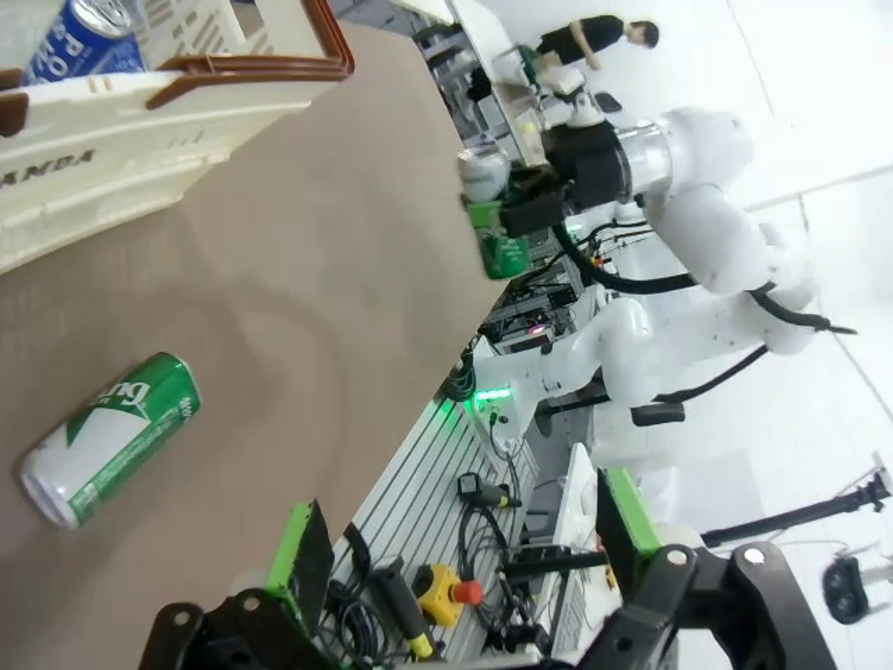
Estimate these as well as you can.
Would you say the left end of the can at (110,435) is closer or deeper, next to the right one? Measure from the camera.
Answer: Closer.
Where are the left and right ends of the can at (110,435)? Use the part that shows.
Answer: (39,508) and (186,365)
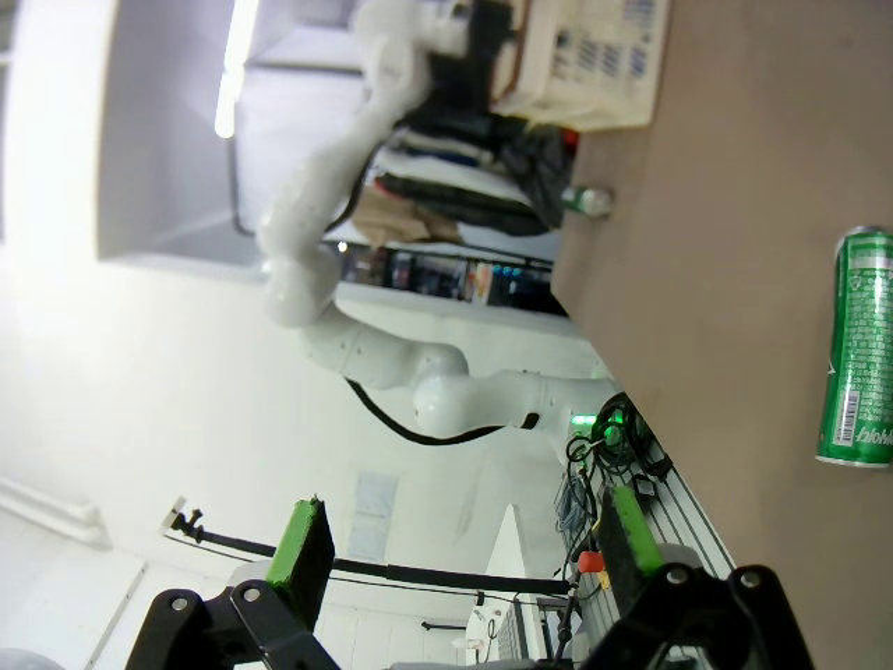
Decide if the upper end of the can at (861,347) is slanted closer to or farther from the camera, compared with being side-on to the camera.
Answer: Farther.
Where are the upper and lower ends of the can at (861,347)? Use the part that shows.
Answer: (860,228) and (849,465)
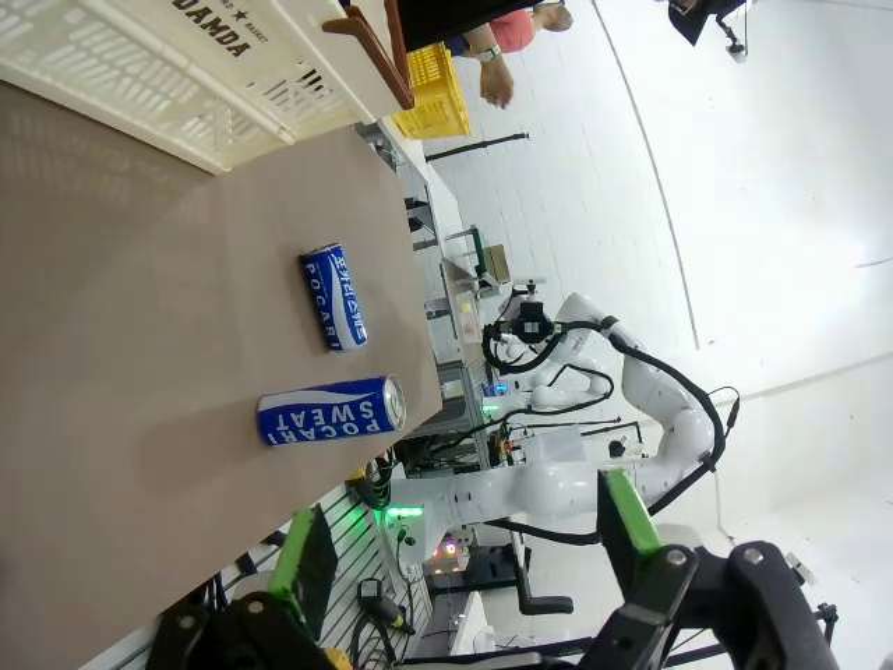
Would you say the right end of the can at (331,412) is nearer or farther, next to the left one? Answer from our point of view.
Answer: Nearer.
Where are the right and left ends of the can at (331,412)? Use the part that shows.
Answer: (404,401) and (257,422)
